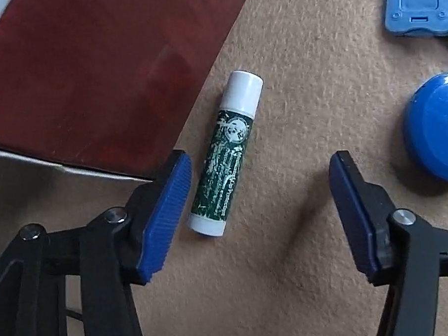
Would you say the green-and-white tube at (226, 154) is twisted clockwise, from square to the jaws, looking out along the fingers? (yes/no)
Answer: Yes
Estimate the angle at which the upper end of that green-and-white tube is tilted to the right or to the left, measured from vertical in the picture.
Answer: 15° right
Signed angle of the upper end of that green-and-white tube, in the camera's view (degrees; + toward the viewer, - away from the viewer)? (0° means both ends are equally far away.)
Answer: -3
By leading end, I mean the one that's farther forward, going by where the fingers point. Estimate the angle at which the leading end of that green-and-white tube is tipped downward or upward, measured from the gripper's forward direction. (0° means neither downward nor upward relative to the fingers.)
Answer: 57° up
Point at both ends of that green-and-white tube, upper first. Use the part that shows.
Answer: (249, 71) and (204, 235)
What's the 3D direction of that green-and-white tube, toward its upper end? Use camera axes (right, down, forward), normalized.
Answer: x=0.27, y=-0.96, z=0.00
